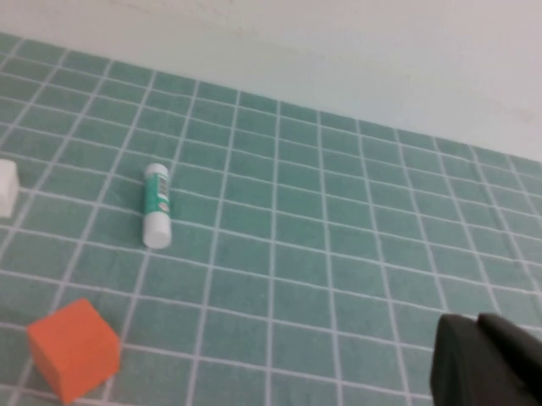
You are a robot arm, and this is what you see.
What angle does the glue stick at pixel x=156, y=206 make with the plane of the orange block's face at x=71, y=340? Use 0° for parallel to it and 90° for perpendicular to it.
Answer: 1°
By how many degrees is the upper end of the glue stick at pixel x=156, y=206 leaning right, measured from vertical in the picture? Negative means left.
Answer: 0
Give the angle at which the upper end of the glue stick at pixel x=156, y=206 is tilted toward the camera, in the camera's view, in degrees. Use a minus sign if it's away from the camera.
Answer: -47
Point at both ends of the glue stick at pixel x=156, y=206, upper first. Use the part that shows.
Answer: x=156, y=163 and x=156, y=248
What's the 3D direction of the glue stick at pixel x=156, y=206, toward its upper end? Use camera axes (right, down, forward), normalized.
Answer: x=-0.16, y=-0.68, z=0.72
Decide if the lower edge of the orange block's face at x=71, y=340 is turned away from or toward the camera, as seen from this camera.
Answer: Toward
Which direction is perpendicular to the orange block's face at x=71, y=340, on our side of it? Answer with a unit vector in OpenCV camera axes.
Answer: x=0.26, y=-0.71, z=-0.65
